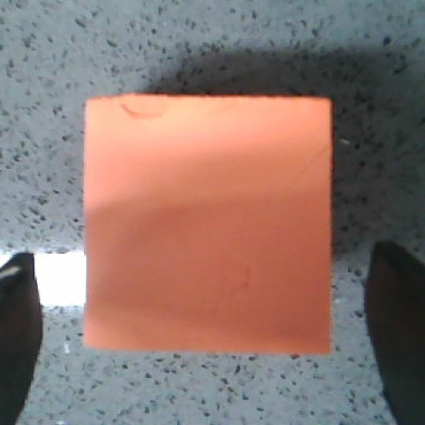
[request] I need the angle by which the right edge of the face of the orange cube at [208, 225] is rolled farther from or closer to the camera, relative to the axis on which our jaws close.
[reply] 1° closer.
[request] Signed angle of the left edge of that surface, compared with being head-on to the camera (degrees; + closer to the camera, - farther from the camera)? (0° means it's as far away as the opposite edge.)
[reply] -1
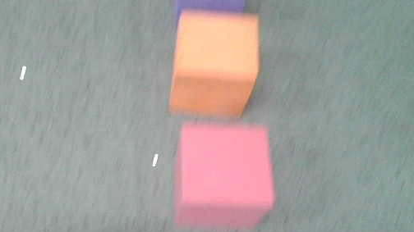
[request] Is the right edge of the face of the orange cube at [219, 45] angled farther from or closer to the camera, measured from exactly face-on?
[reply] Farther.
